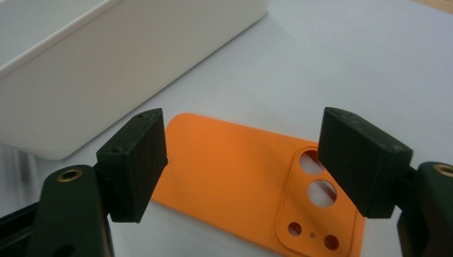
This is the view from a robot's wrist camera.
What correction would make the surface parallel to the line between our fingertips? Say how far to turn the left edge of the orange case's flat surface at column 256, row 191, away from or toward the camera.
turn it toward the camera by 14 deg
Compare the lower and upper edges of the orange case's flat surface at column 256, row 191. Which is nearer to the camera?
lower
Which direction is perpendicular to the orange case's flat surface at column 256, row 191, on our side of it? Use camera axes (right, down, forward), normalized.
(-0.23, -0.48, -0.85)
